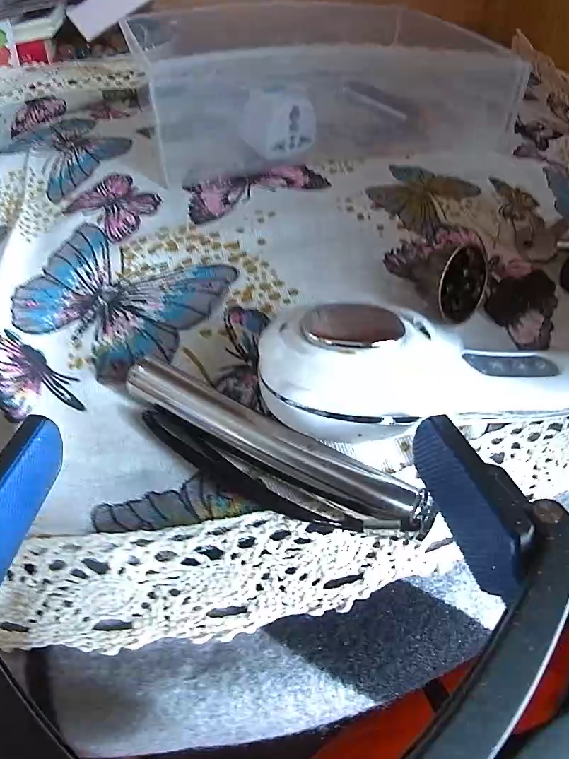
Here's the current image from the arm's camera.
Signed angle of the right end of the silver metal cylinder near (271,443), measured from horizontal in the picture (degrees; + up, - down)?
-28
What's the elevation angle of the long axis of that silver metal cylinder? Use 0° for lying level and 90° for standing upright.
1 deg
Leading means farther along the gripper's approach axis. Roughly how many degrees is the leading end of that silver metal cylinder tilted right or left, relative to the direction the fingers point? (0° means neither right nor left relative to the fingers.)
61 deg left
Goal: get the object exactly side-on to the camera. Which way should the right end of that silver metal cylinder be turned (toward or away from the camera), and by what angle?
Turn it 11 deg away from the camera
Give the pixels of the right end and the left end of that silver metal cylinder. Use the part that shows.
(414,513) and (133,363)
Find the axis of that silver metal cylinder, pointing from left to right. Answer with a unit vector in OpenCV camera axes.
x=0.87, y=0.44, z=-0.20
